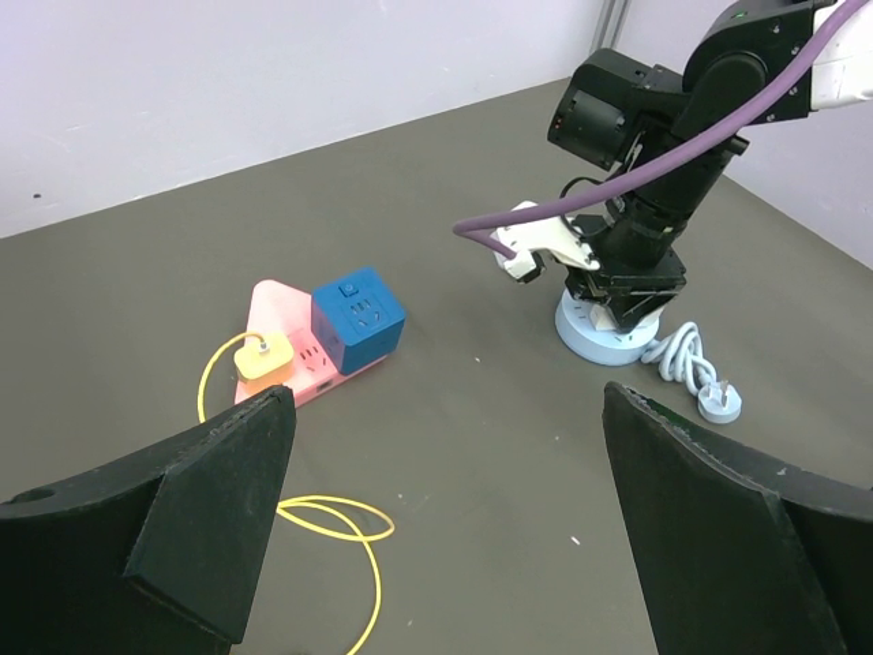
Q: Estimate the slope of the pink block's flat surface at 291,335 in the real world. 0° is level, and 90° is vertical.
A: 13 deg.
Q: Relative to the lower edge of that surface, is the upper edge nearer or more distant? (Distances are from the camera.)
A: More distant.
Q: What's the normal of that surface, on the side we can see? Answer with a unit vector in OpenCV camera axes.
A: [0.23, -0.48, -0.85]
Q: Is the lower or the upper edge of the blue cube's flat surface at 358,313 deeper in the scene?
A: Upper.
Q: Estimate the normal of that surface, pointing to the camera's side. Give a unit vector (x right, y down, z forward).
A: [0.21, -0.47, -0.86]
